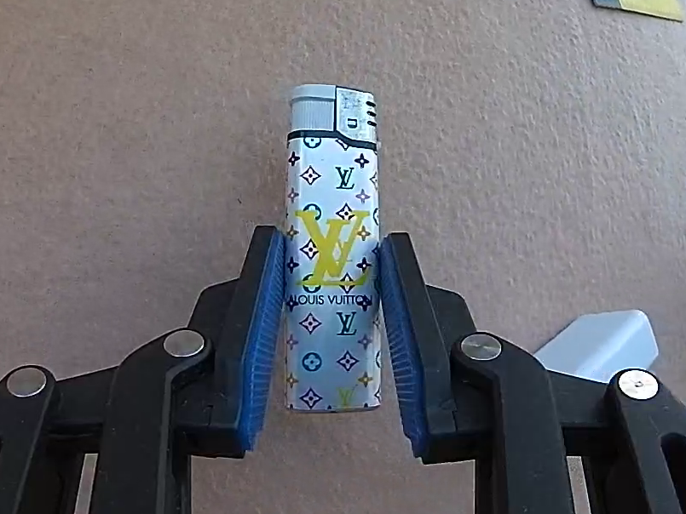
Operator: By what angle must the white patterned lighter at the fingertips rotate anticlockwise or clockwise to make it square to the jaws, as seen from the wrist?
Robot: 0°.
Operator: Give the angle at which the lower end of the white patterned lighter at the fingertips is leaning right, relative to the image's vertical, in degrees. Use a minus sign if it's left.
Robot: 0
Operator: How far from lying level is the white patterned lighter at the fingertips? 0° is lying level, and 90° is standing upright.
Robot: 0°.
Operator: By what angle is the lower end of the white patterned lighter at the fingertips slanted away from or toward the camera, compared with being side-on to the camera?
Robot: 7° toward.
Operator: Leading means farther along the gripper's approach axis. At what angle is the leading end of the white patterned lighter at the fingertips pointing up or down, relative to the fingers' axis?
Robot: 53° up.
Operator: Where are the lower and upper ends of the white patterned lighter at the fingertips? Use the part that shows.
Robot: x=333, y=413 and x=333, y=84
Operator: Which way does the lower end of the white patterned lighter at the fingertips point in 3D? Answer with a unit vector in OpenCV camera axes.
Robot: (0.00, 1.00, -0.09)
